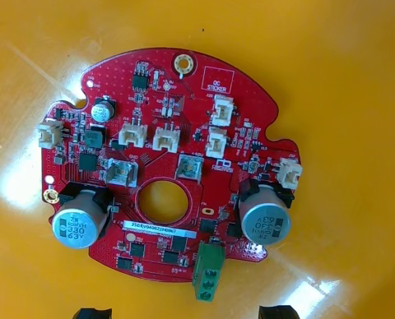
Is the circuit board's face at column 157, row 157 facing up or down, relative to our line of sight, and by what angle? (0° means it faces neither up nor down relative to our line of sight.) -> 21 deg down
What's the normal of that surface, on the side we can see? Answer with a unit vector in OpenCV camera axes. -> [-0.02, 0.35, -0.93]
